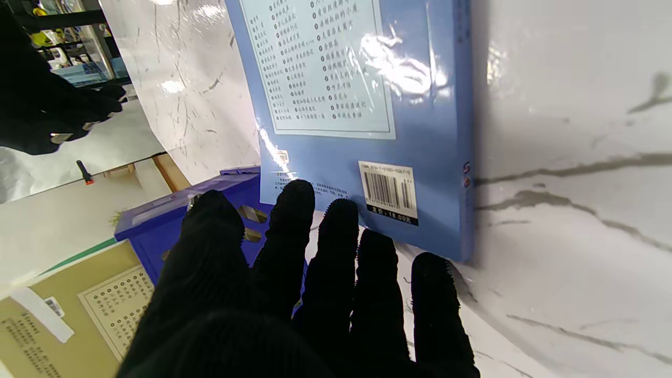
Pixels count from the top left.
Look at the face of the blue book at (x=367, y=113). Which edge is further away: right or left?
left
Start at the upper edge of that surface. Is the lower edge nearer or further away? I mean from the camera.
further away
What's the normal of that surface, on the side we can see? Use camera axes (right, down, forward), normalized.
(-0.72, 0.35, -0.60)
